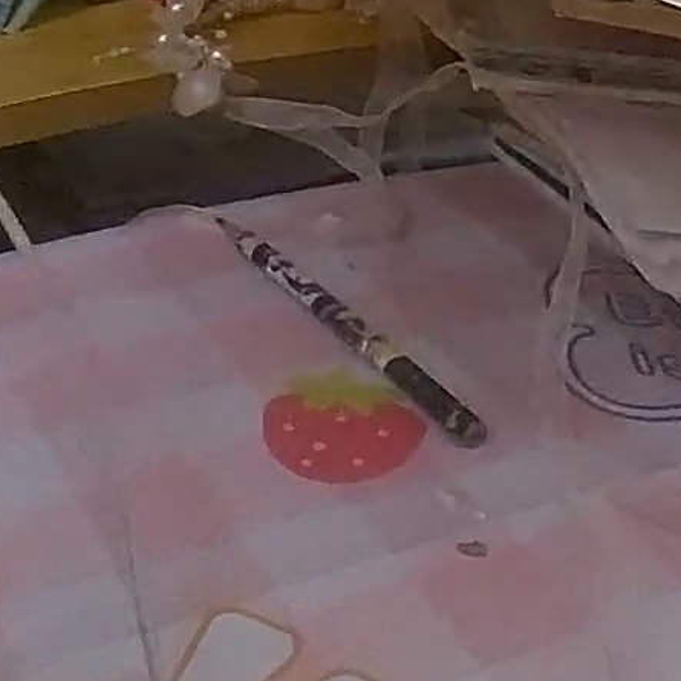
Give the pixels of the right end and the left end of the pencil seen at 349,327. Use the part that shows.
483,443 and 212,217
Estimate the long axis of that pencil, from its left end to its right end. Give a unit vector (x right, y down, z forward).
(0.54, 0.48, -0.69)
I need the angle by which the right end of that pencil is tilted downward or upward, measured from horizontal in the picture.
40 degrees downward
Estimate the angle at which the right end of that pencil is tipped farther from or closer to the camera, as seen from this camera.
45 degrees closer to the camera
